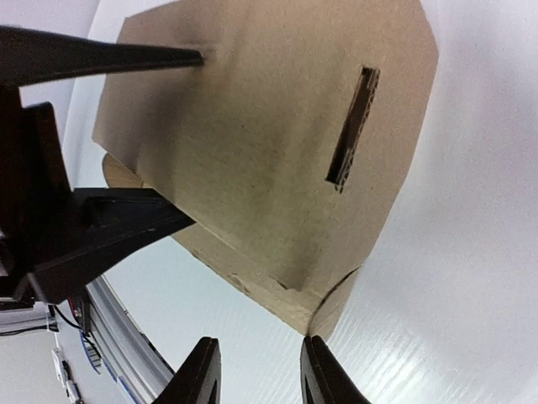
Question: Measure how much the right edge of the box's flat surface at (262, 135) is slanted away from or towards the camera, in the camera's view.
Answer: towards the camera by 39 degrees

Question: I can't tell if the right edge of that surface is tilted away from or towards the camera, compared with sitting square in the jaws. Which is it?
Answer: towards the camera

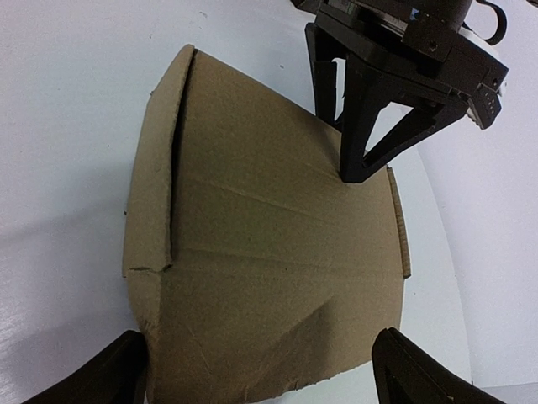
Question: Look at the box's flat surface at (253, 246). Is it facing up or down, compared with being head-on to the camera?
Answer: up

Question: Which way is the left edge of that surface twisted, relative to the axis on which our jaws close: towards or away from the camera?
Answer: towards the camera

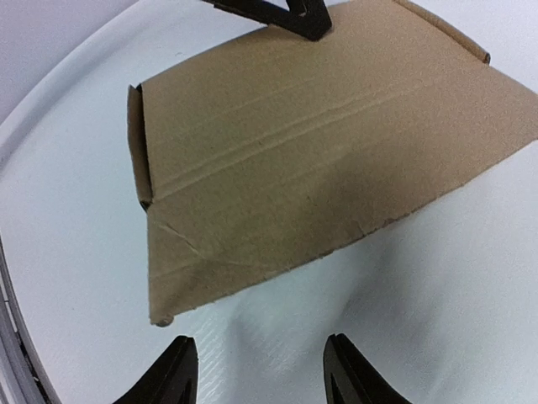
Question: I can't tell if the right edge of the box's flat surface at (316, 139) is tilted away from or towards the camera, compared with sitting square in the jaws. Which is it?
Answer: towards the camera

